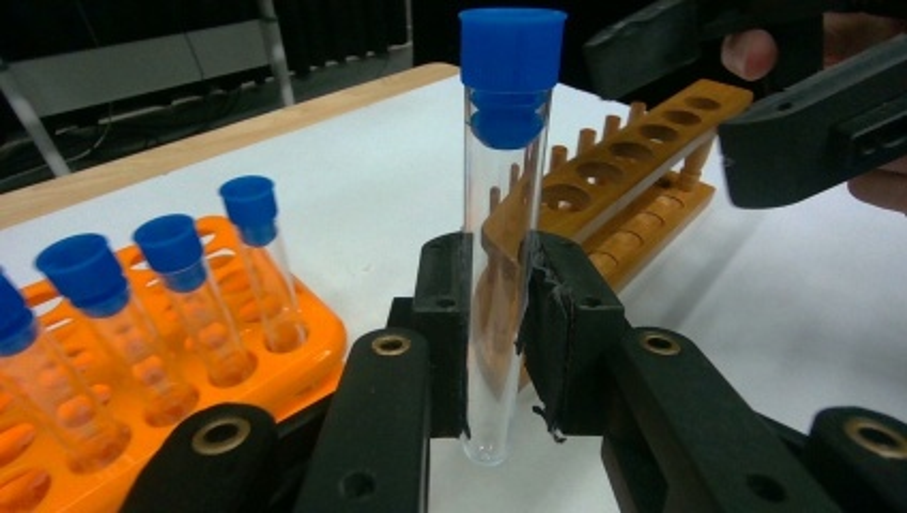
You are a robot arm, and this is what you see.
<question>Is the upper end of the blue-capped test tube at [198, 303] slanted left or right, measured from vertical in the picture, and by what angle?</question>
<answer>26° left</answer>
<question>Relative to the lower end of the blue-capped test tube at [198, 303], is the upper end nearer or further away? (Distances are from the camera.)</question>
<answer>nearer</answer>
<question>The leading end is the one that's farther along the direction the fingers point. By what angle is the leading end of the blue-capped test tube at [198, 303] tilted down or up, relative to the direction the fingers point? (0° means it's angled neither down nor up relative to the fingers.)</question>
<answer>64° down</answer>
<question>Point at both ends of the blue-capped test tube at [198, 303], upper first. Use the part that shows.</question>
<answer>[157, 219] and [238, 383]</answer>
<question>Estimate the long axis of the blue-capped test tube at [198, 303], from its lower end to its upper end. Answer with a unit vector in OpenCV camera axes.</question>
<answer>(0.05, -0.73, -0.69)</answer>
